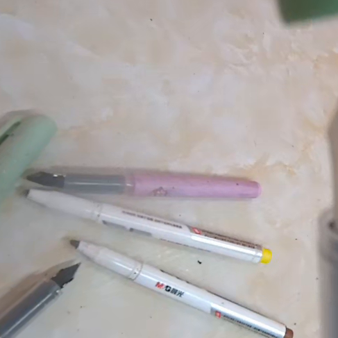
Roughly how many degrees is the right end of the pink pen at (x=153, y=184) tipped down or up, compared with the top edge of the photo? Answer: 3 degrees down.
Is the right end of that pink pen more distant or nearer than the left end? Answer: More distant.
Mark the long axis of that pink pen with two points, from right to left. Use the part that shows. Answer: (x=260, y=189) and (x=25, y=179)
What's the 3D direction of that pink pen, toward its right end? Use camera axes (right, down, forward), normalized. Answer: (0.90, 0.05, 0.43)
